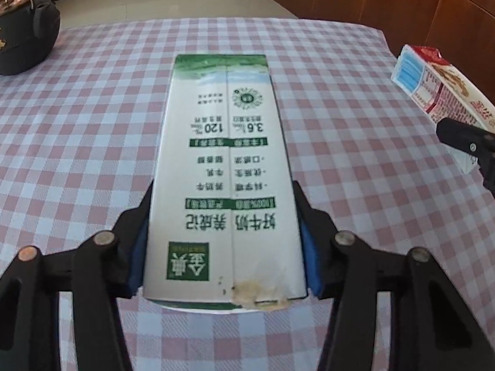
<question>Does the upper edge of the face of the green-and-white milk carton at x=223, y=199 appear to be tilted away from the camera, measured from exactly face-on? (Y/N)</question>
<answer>Y</answer>
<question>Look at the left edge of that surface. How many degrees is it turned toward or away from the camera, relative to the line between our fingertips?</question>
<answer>1 degree away.</answer>
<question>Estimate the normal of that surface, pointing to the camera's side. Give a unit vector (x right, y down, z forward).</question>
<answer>[0.07, -0.47, -0.88]</answer>
